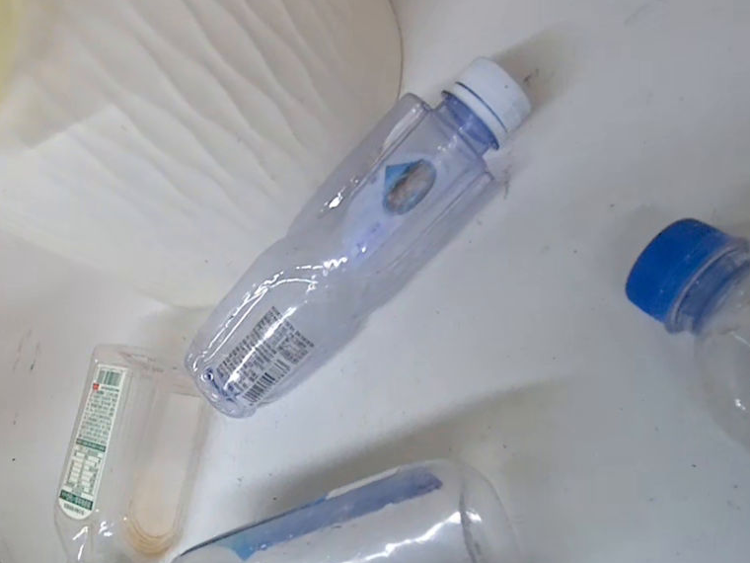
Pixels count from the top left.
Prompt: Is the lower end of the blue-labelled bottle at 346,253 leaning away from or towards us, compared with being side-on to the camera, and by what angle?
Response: 0°

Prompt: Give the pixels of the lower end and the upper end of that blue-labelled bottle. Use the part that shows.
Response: 206,397 and 513,80

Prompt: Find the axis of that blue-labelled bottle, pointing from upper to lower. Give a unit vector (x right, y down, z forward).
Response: [-0.72, 0.69, 0.00]

